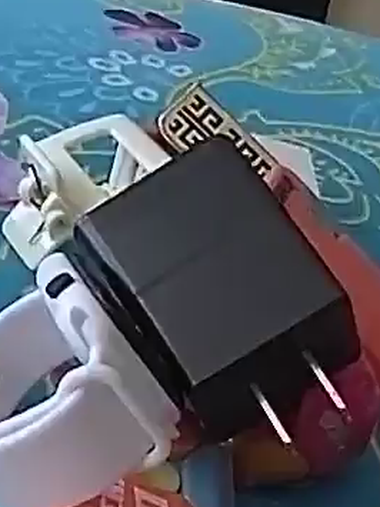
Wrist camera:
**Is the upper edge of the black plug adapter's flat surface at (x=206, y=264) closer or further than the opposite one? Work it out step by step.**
Normal (right, down, forward): [-0.16, -0.52, -0.84]
Result: Further.

